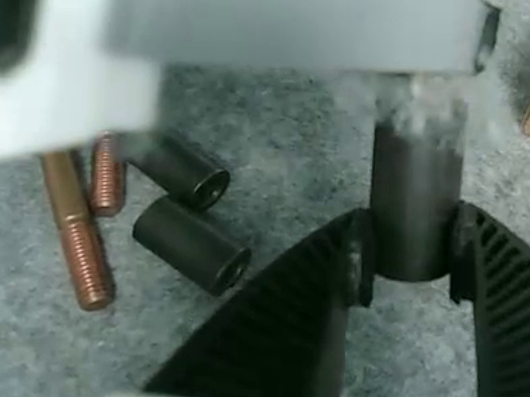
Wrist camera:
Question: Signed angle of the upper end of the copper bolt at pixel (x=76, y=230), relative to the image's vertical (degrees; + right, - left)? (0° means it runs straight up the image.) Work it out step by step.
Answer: Ends: upper (x=52, y=152); lower (x=101, y=308)
Result: -18

